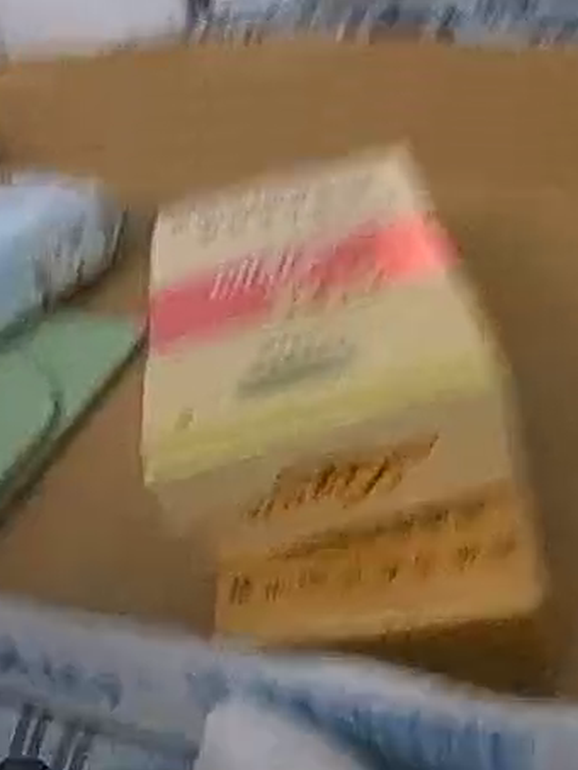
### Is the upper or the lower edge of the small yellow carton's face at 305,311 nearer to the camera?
Lower

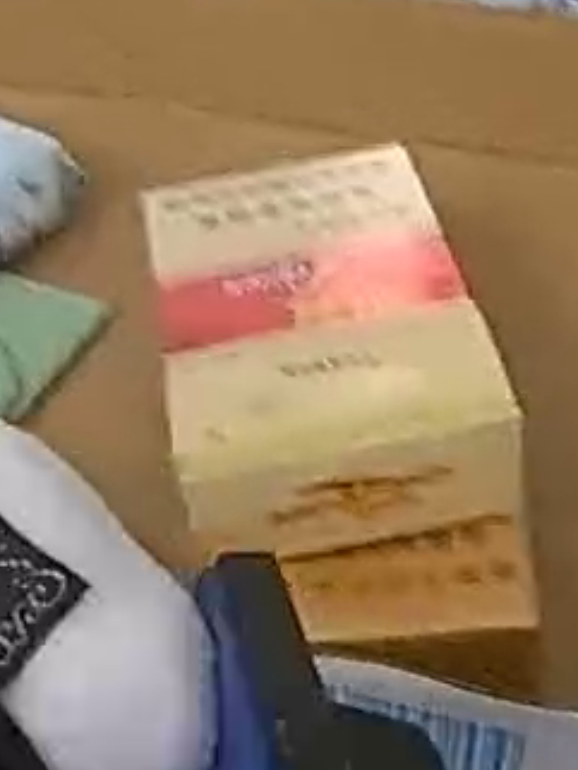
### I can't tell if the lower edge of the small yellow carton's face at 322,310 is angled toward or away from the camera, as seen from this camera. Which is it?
Toward

